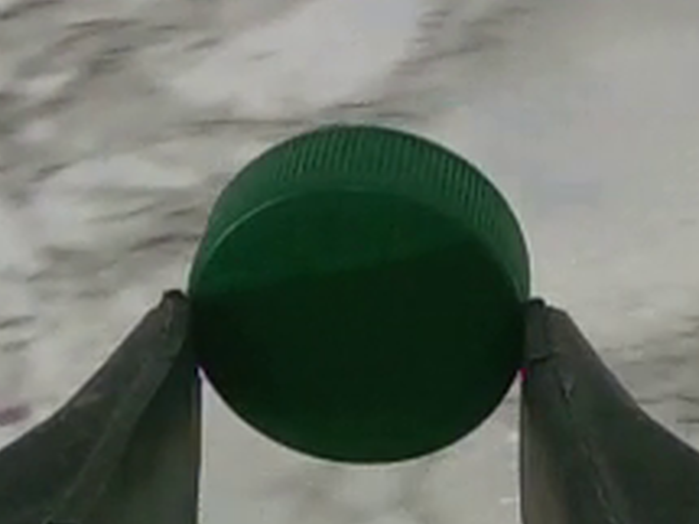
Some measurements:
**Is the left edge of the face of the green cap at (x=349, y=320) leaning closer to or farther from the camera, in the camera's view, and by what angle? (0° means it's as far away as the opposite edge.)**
farther by 6°

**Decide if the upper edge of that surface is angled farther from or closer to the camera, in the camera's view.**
closer

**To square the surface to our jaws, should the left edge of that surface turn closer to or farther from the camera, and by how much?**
turn it closer to the camera by 2°

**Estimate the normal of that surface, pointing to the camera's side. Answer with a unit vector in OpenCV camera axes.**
x=-0.10, y=0.45, z=-0.89

